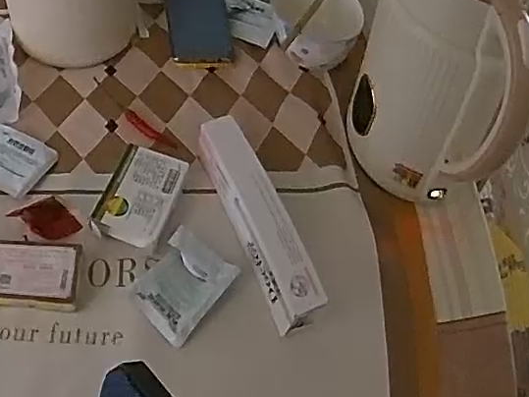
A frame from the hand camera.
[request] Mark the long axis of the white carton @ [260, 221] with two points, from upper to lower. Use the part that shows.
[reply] [209, 120] and [304, 324]
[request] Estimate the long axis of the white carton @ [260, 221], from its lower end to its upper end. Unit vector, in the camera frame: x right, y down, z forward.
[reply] (-0.43, -0.79, 0.44)
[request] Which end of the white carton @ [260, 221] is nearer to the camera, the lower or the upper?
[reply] lower
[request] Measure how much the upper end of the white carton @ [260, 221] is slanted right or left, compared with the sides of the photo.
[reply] 25 degrees left
